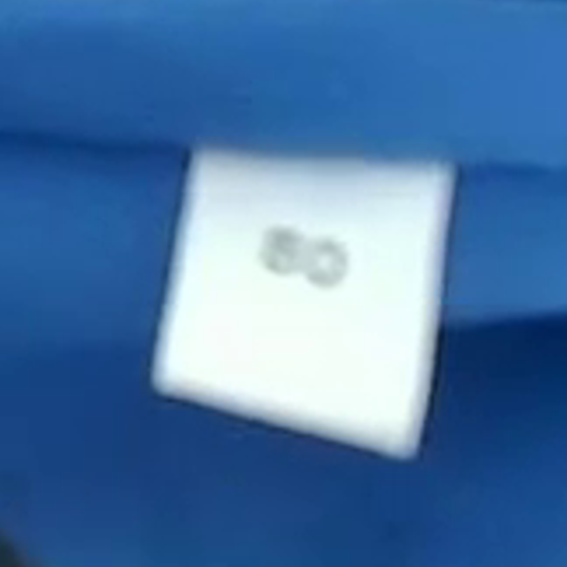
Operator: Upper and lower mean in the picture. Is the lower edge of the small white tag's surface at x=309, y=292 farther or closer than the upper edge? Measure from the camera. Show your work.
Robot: Normal (right, down, forward): (0.20, 0.41, -0.89)
Result: farther
